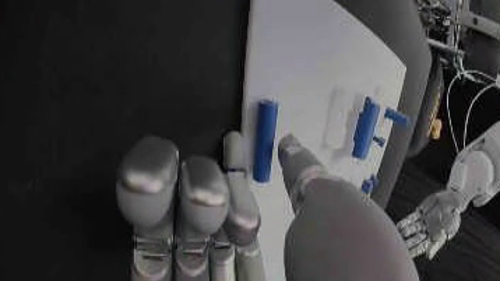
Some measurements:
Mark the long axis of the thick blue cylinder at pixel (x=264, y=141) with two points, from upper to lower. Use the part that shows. (x=269, y=100) and (x=260, y=182)
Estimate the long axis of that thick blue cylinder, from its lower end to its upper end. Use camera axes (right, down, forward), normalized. x=0.09, y=-0.94, z=-0.33
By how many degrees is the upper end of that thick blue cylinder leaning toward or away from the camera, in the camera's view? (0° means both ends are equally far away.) Toward by 20 degrees
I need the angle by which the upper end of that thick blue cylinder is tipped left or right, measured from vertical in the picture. Right by 6 degrees
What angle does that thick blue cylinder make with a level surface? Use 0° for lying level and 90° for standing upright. 1 degree
